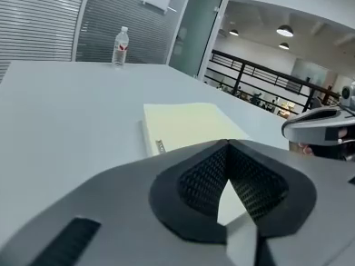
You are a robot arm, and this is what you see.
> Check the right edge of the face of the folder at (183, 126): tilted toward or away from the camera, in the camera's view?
away from the camera
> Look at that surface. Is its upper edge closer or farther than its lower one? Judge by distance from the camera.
farther
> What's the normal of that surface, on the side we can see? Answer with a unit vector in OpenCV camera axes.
[0.17, -0.77, -0.61]
